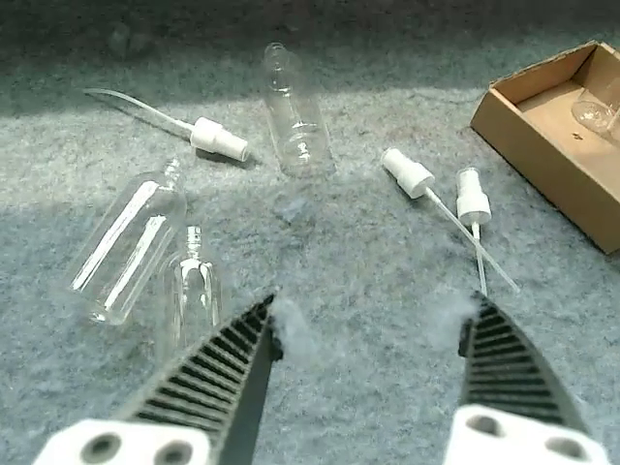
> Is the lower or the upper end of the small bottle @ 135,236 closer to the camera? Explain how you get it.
Ends: upper 181,162; lower 85,316
Axis, lower to upper (right, down, forward): [0.29, -0.80, 0.53]
Result: the lower end
